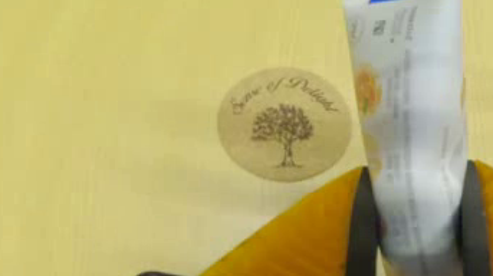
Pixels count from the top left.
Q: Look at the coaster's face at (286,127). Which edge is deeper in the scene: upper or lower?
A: The upper edge
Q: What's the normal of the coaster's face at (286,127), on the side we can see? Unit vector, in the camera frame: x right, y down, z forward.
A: x=-0.12, y=-0.29, z=-0.95
